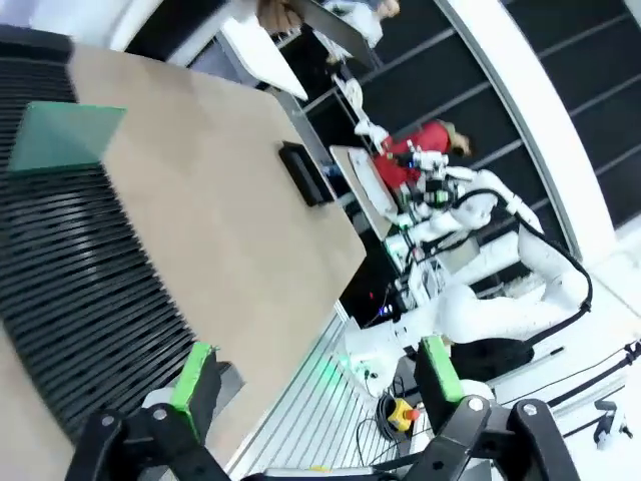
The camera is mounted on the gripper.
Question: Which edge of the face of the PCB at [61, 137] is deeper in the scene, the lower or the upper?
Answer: The lower edge

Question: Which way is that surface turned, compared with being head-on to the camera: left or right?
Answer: Right

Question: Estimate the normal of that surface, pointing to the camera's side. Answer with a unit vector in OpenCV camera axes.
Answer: [0.67, 0.74, -0.04]

